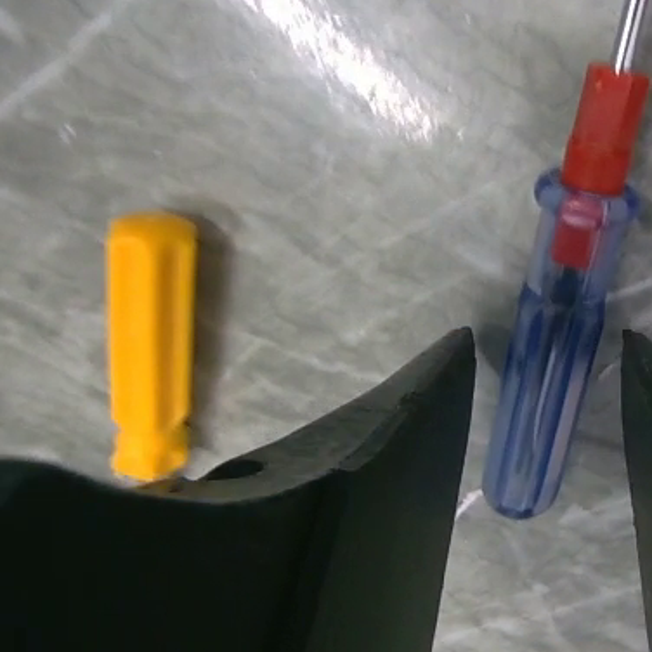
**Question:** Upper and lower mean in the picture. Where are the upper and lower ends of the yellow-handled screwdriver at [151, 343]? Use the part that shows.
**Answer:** [147, 212] and [156, 479]

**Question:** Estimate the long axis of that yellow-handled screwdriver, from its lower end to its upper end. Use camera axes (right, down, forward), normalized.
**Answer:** (0.07, -0.83, -0.55)

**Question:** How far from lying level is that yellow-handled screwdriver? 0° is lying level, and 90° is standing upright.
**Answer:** 2 degrees

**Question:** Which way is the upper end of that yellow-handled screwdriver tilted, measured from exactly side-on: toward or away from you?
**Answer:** Toward

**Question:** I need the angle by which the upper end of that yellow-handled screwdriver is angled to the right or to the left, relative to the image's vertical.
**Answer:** 2 degrees left

